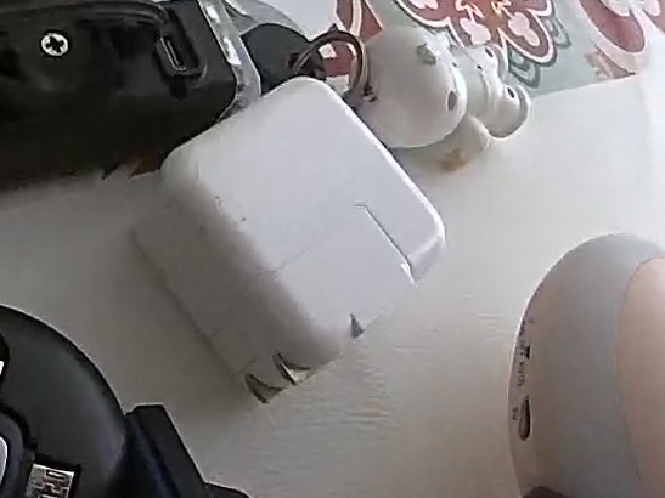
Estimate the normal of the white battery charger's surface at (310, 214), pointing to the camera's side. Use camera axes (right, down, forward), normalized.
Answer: (0.45, -0.41, -0.79)
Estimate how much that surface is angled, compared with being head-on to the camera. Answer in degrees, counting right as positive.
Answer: 28
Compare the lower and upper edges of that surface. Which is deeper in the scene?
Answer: upper
